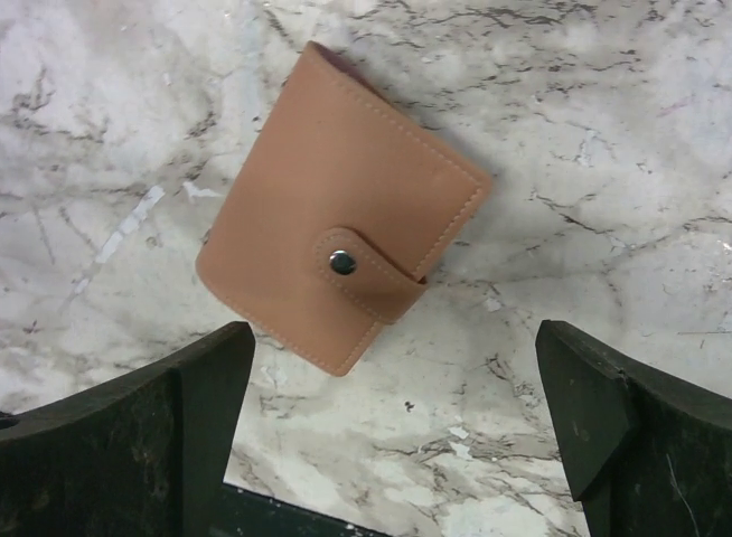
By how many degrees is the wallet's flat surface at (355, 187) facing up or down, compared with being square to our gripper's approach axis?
up by 27 deg
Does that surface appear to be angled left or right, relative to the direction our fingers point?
left
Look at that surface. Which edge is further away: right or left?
left
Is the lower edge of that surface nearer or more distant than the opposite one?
more distant
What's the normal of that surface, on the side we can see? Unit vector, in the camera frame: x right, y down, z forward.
[-0.35, 0.38, -0.86]
